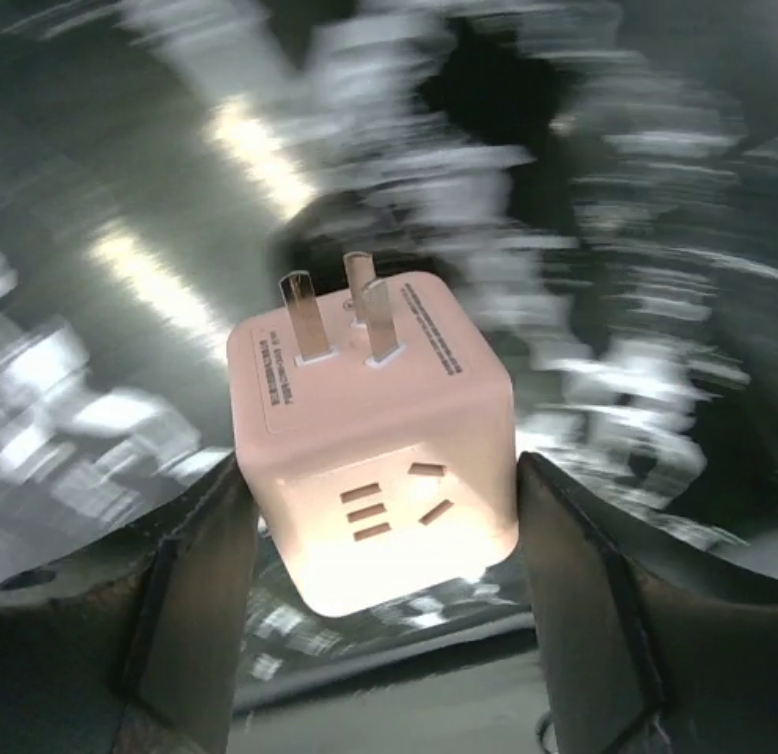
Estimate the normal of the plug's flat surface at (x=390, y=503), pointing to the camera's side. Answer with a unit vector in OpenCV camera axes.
[0.18, 0.52, -0.84]
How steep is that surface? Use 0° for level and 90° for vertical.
18 degrees
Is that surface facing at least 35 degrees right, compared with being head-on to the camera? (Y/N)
N
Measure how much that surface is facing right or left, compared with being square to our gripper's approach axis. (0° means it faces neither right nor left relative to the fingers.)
11 degrees right
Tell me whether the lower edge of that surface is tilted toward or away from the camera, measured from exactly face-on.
Away
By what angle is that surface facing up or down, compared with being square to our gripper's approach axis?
17 degrees up
